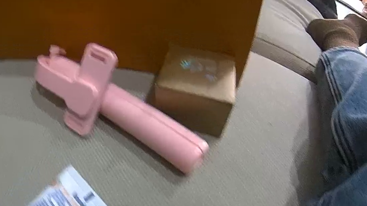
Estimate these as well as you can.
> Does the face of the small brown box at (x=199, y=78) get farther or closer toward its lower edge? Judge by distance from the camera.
closer
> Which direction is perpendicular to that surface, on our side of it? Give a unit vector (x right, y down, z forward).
[0.09, -0.65, -0.76]
